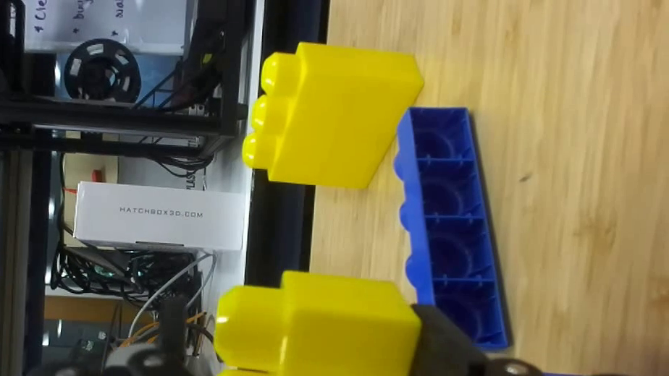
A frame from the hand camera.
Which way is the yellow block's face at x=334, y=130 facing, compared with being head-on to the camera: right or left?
right
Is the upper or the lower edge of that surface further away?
lower
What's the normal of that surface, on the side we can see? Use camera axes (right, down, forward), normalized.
(0.19, 0.71, -0.68)
